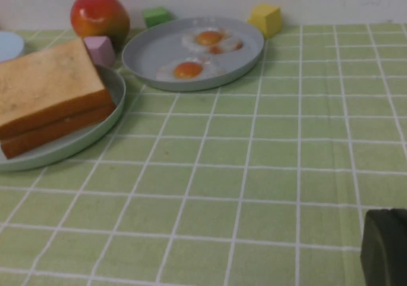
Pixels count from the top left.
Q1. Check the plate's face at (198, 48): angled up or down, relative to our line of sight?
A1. Up

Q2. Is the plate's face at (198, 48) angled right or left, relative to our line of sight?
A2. Left

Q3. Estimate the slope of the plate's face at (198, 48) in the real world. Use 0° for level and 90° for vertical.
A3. 3°

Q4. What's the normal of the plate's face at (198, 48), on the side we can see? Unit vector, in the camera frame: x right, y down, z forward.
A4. [-0.16, -0.71, -0.69]

